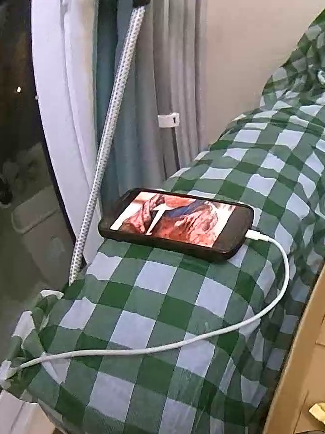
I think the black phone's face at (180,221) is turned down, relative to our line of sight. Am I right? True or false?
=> False
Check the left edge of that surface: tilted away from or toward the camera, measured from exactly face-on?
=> Away
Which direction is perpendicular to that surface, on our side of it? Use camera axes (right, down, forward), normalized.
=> x=-0.14, y=-0.79, z=-0.59
